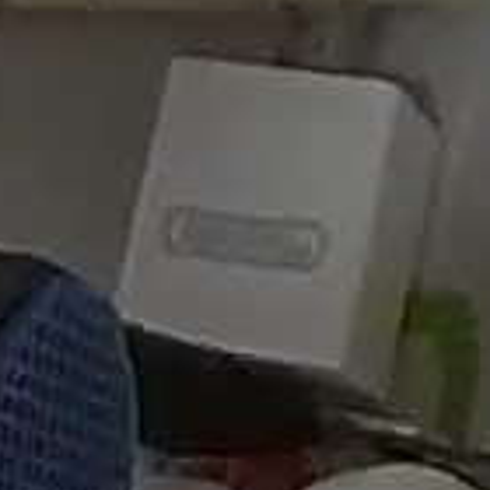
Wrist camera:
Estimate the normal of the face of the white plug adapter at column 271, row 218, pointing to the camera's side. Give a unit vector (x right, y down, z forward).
x=-0.34, y=-0.32, z=-0.88
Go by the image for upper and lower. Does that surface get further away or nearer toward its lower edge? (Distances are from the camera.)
nearer
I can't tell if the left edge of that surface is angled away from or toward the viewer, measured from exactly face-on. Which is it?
away
